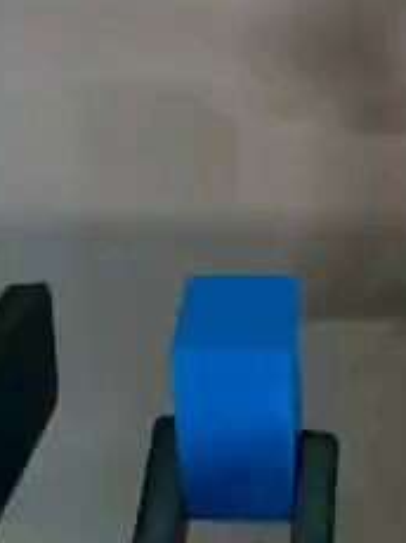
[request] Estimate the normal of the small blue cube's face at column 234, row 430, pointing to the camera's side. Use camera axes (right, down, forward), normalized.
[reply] x=-0.11, y=0.47, z=-0.88
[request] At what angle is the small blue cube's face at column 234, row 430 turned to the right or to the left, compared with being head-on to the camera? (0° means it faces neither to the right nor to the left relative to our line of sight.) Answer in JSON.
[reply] {"direction": "left", "degrees": 5}
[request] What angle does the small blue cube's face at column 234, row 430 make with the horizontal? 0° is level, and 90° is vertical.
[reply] 10°
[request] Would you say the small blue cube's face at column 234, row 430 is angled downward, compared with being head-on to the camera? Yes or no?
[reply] yes
